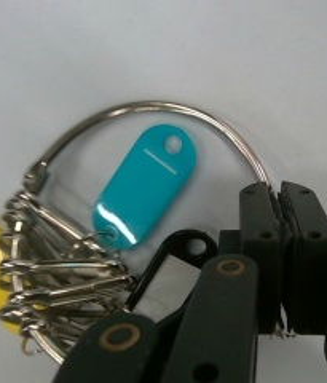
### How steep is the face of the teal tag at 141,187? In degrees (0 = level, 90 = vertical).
8 degrees

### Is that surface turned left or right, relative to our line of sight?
Left

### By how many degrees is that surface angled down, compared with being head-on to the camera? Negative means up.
3

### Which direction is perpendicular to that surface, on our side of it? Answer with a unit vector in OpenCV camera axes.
[-0.19, 0.06, -0.98]

